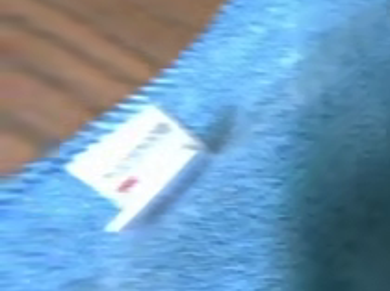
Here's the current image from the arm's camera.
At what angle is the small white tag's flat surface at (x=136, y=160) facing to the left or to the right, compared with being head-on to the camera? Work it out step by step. Normal (right, down, forward): x=-0.13, y=-0.08, z=-0.99
Result: 11° left
